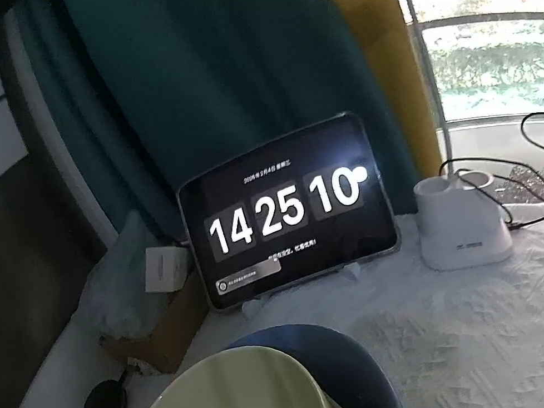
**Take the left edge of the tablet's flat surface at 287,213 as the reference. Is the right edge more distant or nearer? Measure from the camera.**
nearer

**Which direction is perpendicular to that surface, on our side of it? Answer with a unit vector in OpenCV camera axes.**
(-0.30, -0.11, -0.95)

